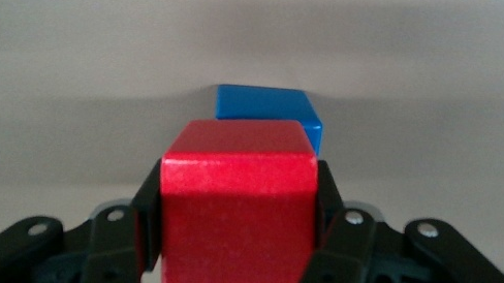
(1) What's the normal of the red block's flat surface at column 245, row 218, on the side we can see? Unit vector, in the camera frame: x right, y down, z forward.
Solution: x=-0.03, y=0.26, z=-0.96
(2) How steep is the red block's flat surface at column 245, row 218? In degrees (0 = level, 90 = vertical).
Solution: 12°
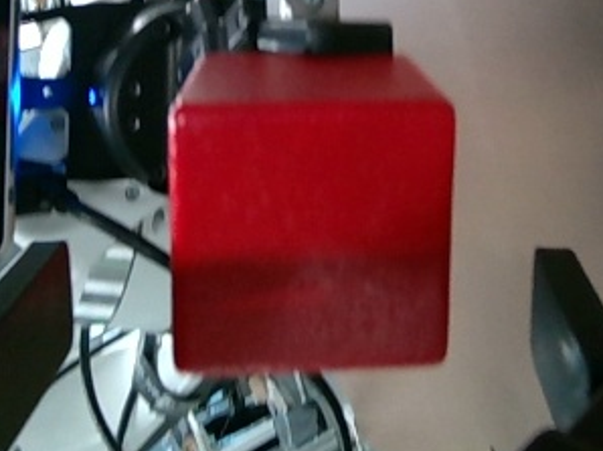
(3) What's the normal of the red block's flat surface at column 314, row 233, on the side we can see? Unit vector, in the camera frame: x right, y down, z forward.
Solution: x=-0.08, y=0.44, z=-0.90
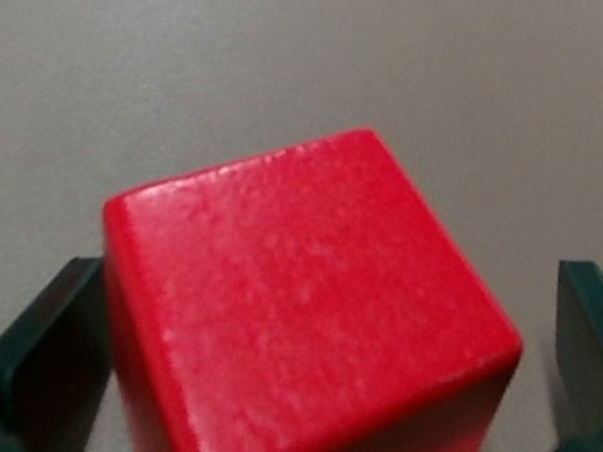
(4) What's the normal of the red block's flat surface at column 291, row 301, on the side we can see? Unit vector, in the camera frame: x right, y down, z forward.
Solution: x=0.11, y=-0.61, z=-0.78
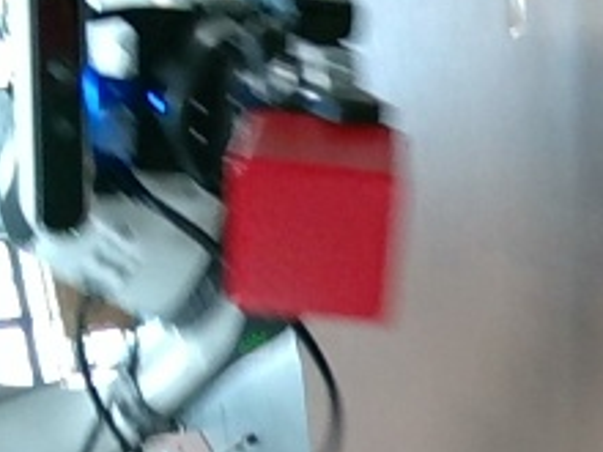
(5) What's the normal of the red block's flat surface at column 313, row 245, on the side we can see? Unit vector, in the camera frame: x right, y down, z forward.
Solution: x=-0.11, y=0.29, z=-0.95
